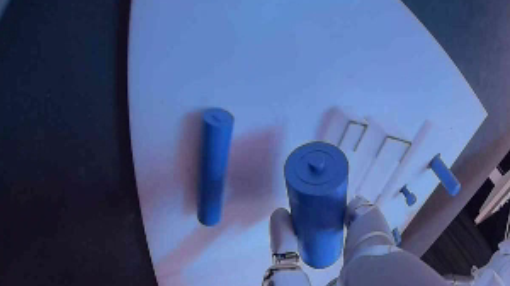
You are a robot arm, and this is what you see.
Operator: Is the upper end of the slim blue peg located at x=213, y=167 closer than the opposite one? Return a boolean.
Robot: true
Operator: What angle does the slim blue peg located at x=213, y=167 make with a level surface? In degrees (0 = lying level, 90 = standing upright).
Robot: 1 deg
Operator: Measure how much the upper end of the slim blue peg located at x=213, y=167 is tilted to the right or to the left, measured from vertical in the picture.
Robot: to the right by 5 deg
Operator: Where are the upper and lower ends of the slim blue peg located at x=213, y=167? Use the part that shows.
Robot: x=220, y=108 and x=209, y=225
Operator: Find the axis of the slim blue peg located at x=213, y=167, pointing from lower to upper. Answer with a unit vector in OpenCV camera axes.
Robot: x=0.22, y=-0.83, z=-0.51
